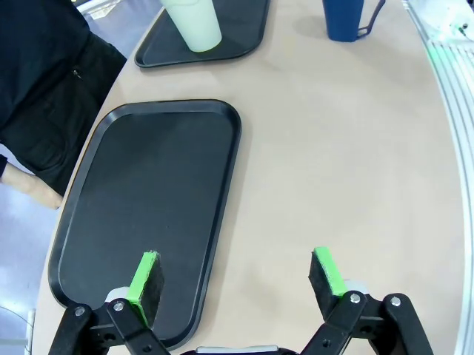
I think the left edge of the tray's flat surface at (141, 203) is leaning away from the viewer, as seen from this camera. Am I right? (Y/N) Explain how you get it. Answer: Normal (right, down, forward): (-0.23, -0.41, -0.88)
Result: Y
